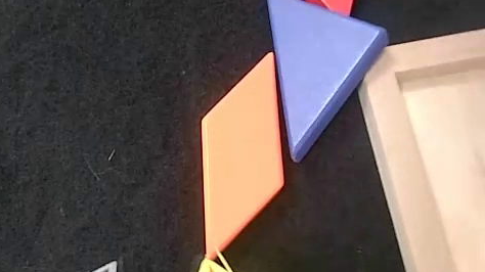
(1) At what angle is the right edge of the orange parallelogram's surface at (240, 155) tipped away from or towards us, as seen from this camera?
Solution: Towards by 2°
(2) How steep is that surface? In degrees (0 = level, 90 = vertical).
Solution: 5°
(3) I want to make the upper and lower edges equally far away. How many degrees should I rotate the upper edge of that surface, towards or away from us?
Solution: Turn it towards us by 24°
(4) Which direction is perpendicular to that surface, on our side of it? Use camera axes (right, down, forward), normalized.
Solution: (-0.03, -0.45, -0.89)
